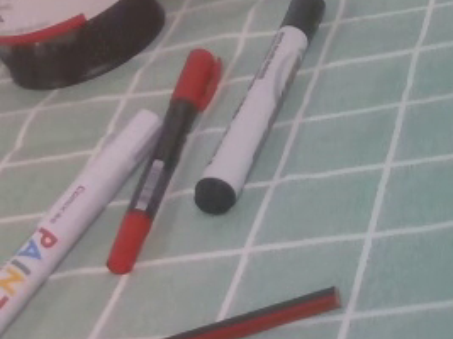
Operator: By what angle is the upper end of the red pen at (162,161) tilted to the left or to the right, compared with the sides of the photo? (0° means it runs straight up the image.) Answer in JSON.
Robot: {"direction": "right", "degrees": 23}
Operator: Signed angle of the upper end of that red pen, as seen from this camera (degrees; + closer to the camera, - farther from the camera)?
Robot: -44
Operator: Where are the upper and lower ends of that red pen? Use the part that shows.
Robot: (208,51) and (114,273)
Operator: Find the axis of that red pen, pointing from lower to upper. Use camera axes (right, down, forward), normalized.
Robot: x=0.23, y=-0.68, z=0.70
